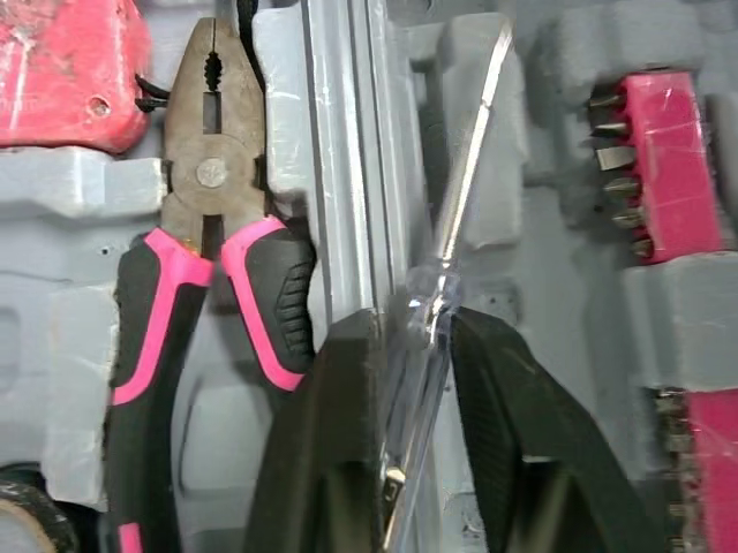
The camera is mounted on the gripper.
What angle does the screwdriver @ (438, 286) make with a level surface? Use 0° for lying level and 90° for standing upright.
2°
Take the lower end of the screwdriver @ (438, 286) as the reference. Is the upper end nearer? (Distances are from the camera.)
Nope
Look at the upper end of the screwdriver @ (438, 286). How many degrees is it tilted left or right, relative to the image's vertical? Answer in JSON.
{"direction": "right", "degrees": 13}
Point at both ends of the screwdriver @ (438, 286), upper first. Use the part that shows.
(502, 20) and (375, 548)
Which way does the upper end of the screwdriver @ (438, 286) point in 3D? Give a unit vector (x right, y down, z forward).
(0.25, -0.96, 0.14)
